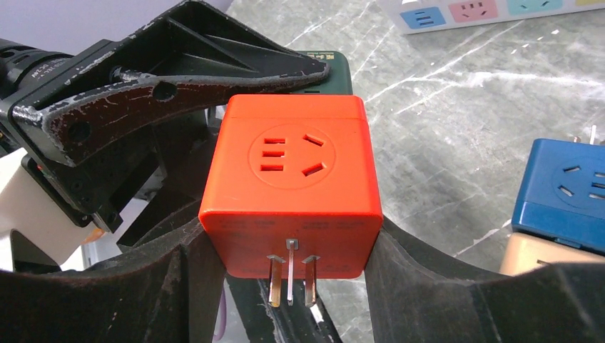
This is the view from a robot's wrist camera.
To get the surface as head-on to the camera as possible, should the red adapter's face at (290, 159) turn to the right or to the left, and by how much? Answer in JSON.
{"turn": "right", "degrees": 3}
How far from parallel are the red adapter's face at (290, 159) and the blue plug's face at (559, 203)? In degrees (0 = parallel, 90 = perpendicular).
39°
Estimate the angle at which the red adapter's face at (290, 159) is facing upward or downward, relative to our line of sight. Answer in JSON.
{"direction": "up", "degrees": 39}
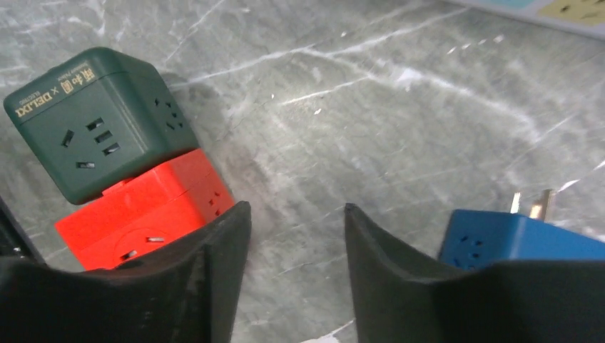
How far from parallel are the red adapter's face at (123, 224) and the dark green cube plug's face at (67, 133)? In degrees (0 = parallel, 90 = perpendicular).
3°
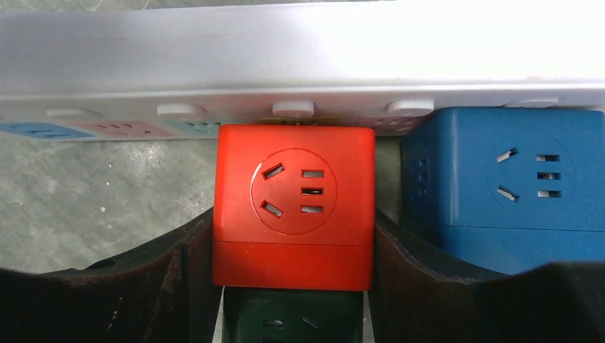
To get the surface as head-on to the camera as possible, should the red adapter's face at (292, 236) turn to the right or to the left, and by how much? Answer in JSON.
{"turn": "right", "degrees": 5}
